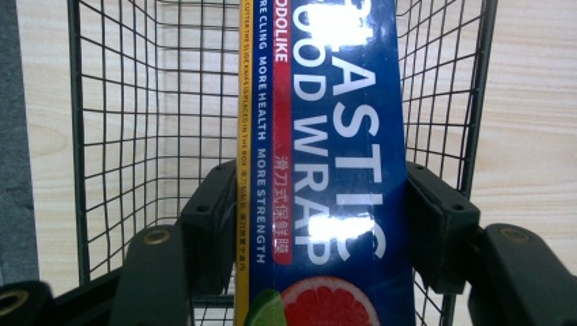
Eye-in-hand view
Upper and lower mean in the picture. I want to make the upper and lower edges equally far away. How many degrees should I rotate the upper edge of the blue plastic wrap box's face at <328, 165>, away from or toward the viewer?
turn it toward the viewer by 8°
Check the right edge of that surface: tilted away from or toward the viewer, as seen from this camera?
away
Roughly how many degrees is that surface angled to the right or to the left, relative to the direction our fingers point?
right by 7°
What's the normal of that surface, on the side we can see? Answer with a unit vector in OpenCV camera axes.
(0.12, -0.14, -0.98)
